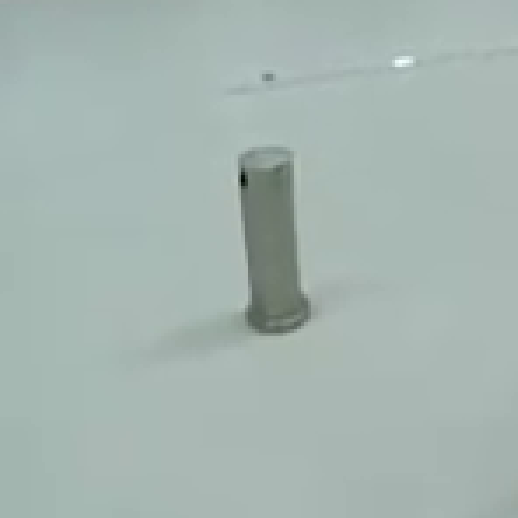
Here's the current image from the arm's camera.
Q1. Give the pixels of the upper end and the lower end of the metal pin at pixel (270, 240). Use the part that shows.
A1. (265, 148) and (279, 331)

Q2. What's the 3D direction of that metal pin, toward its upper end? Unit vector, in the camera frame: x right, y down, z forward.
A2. x=-0.09, y=-0.86, z=-0.50

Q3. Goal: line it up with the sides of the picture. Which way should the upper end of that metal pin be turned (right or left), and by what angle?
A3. turn it 5 degrees right

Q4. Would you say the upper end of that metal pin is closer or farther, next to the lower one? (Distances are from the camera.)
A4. closer

